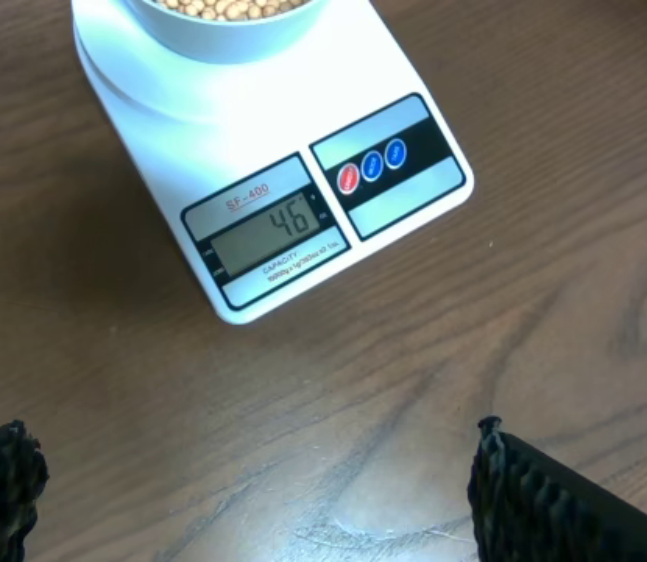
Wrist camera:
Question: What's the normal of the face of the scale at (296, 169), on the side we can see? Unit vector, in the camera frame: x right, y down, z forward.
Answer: x=0.24, y=-0.09, z=-0.97

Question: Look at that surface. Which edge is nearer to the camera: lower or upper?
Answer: The lower edge.

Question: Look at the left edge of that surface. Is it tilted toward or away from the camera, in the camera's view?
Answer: Toward the camera.

